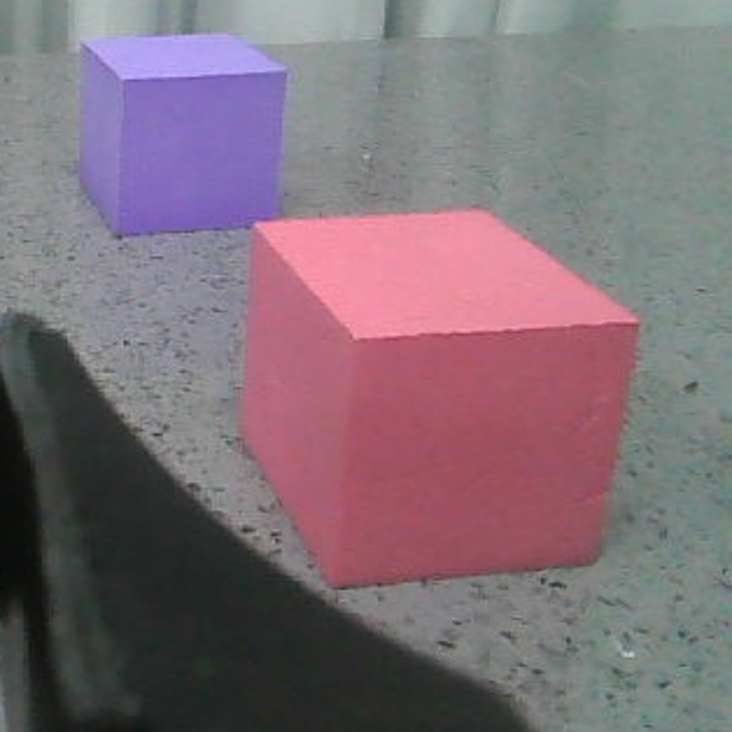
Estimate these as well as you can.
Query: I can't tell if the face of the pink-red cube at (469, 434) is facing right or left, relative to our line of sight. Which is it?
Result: Right
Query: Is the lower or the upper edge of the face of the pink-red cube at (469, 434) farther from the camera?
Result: Lower
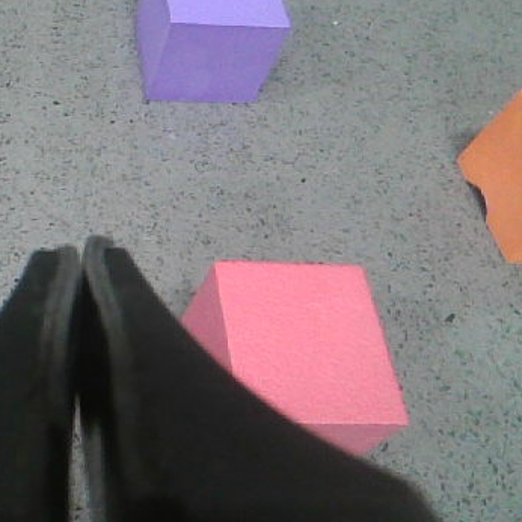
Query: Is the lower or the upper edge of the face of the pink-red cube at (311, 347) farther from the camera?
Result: Upper
